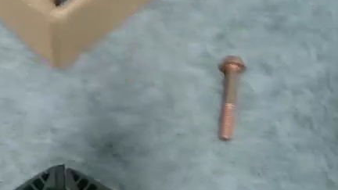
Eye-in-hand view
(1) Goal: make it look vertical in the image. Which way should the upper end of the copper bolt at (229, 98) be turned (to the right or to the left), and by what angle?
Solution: turn it 5° left
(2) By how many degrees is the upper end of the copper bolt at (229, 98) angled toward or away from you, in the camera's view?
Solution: 28° away
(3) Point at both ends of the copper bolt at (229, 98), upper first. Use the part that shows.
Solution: (233, 56) and (226, 140)
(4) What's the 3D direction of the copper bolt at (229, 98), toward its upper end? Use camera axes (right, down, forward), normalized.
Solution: (0.13, -0.88, 0.46)
